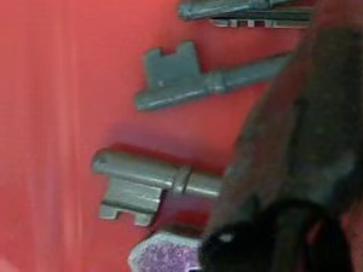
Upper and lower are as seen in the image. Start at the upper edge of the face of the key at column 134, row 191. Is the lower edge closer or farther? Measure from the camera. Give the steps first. Normal (right, down, forward): x=-0.34, y=0.27, z=-0.90
Result: Farther
